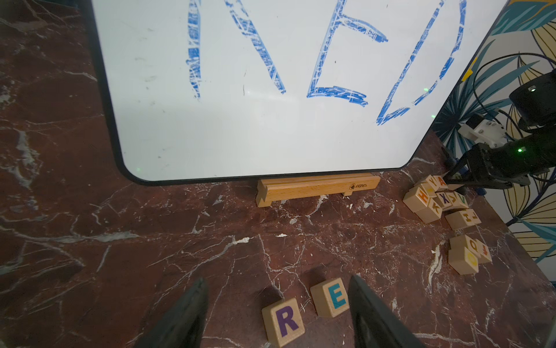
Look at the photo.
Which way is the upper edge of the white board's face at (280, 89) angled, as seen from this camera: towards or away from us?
towards us

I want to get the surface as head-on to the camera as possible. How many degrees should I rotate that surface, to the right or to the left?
turn it to the left by 25 deg

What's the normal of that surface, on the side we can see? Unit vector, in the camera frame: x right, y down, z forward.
[0.40, 0.56, -0.73]

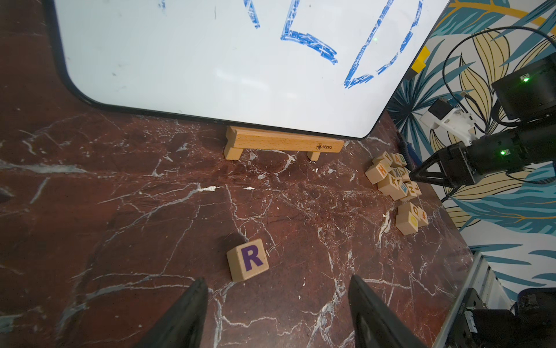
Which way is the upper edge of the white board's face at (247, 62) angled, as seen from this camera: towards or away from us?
towards us

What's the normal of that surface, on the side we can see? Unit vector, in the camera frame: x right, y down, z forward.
[0.49, 0.61, -0.63]

